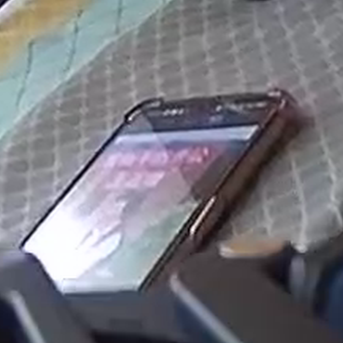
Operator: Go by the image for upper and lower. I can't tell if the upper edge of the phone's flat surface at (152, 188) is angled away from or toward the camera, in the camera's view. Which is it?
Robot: away
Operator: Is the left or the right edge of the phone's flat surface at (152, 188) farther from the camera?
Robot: left
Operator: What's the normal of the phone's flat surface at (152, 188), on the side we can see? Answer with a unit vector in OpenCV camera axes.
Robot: x=-0.48, y=-0.78, z=-0.41
